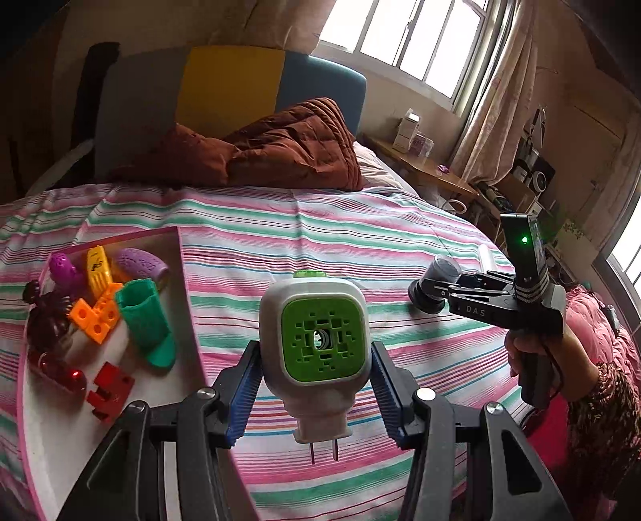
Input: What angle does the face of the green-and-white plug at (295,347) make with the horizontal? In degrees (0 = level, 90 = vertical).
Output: 32°.
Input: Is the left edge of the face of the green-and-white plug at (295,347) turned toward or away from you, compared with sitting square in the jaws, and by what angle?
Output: 10° toward.
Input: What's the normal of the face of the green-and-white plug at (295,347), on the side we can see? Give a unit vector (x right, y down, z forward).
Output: x=0.21, y=-0.32, z=-0.92
